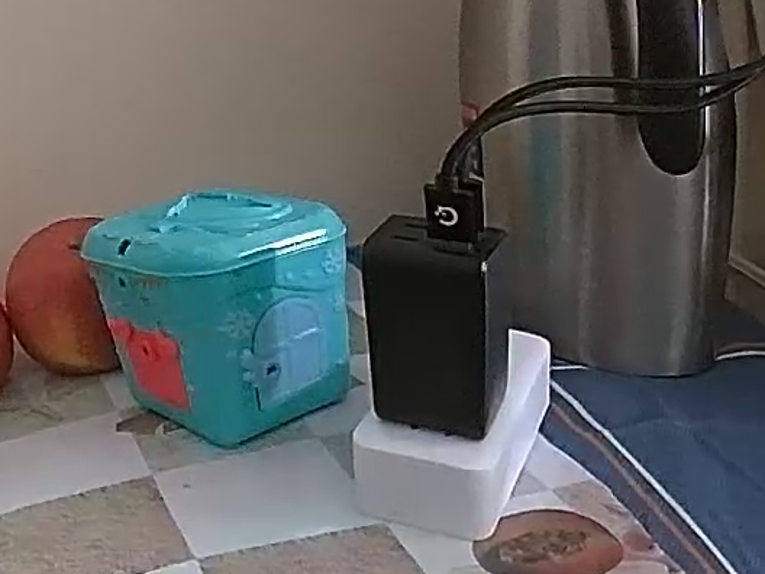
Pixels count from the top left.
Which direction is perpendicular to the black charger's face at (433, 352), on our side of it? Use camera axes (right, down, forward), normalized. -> [-0.24, 0.39, -0.89]
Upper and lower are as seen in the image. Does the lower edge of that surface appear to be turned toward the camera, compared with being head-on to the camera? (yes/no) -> no
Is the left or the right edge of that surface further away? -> left
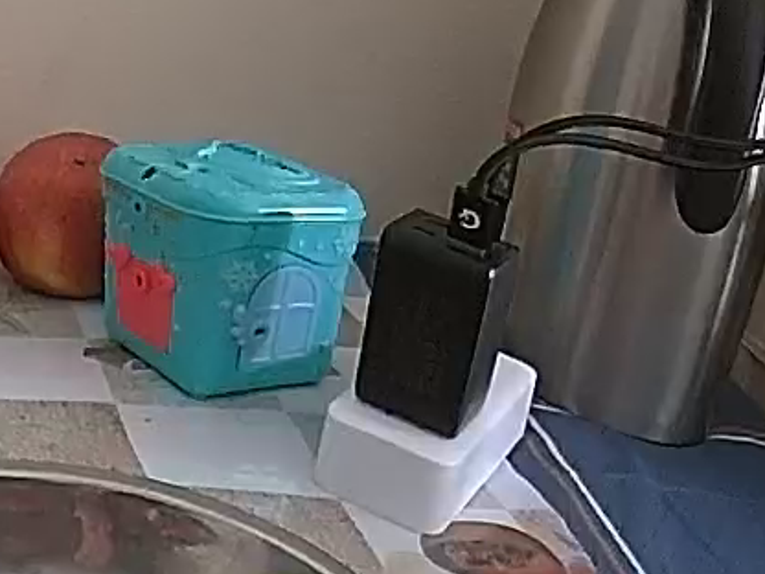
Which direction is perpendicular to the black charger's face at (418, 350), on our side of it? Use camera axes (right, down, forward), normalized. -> [-0.30, 0.27, -0.91]
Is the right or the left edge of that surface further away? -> left
